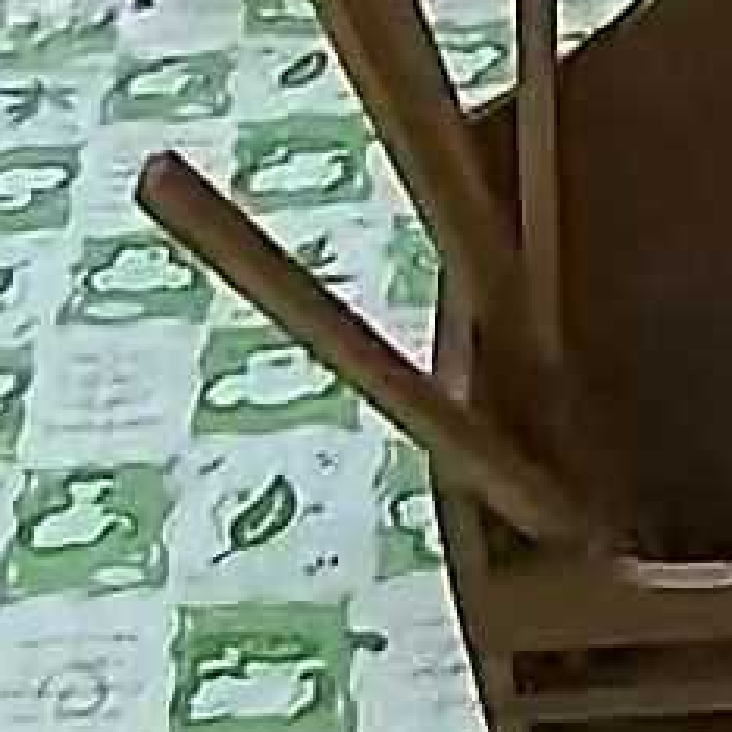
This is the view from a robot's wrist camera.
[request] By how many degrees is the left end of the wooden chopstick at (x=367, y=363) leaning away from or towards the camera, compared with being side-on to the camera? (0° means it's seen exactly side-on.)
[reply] towards the camera by 41°
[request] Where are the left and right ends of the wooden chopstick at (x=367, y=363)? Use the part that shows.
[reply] (x=145, y=164) and (x=598, y=552)
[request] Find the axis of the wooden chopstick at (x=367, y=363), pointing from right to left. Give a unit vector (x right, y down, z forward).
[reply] [-0.59, -0.48, -0.64]
